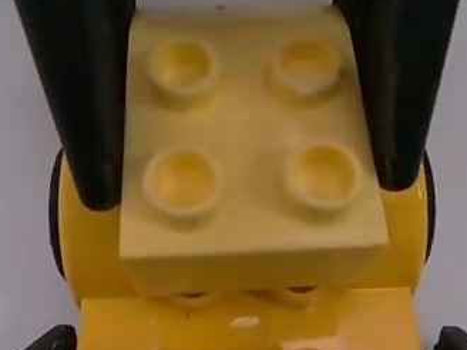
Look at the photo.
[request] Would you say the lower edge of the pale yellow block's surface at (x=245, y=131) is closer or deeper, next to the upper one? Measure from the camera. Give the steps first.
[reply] Normal (right, down, forward): (-0.02, -0.38, -0.92)
Result: Closer
